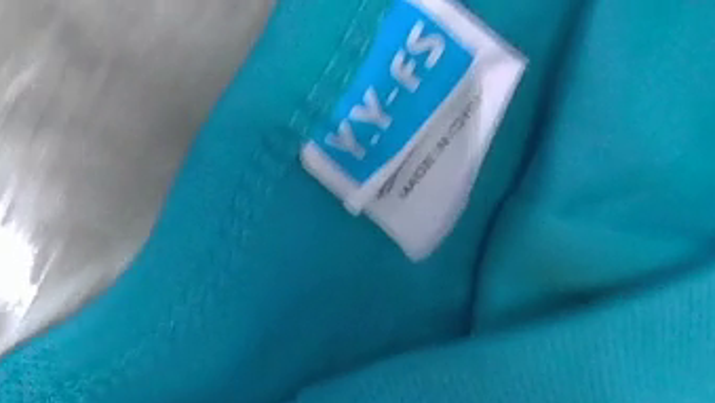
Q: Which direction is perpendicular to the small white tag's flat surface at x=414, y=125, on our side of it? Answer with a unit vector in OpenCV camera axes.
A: (0.14, 0.24, -0.96)
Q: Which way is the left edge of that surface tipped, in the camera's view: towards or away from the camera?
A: towards
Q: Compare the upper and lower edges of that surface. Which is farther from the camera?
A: lower
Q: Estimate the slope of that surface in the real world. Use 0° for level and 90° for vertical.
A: 3 degrees
